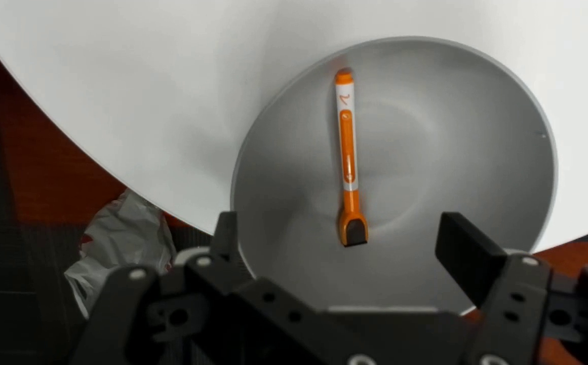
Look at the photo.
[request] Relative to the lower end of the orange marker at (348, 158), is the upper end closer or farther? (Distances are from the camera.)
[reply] closer
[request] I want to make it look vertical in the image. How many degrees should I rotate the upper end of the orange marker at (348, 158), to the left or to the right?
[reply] turn it right by 3 degrees
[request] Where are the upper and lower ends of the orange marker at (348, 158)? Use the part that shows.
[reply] (343, 68) and (353, 246)
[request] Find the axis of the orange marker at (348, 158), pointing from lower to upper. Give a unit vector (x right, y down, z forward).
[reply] [-0.12, -0.88, -0.45]
